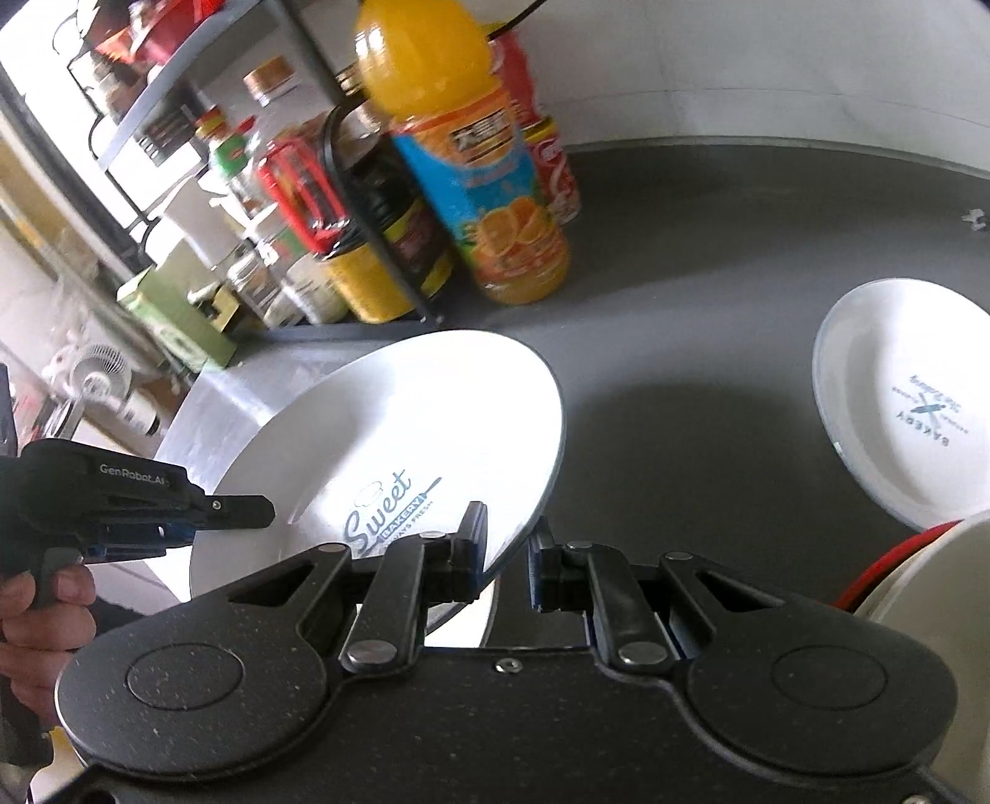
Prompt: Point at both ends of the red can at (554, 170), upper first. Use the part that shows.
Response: (535, 121) and (572, 221)

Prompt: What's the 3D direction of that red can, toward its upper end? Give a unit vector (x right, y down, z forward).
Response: (-0.37, -0.52, -0.77)

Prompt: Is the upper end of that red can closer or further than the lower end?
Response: closer

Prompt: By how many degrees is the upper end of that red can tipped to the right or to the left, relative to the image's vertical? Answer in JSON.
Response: {"direction": "left", "degrees": 20}

